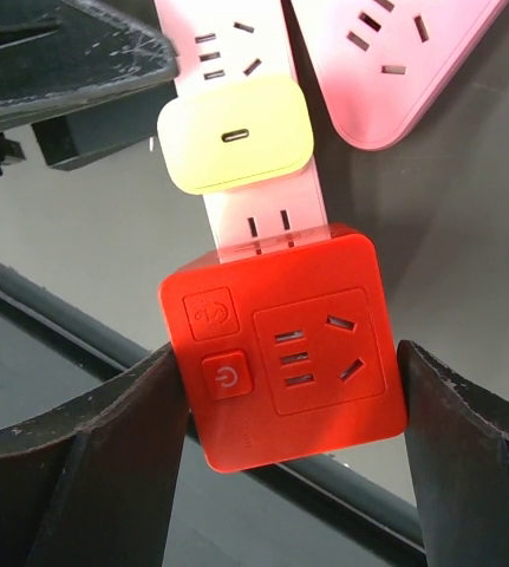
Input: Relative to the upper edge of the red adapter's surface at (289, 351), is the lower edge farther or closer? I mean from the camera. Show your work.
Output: Normal (right, down, forward): [-0.13, 0.11, -0.99]
Result: Farther
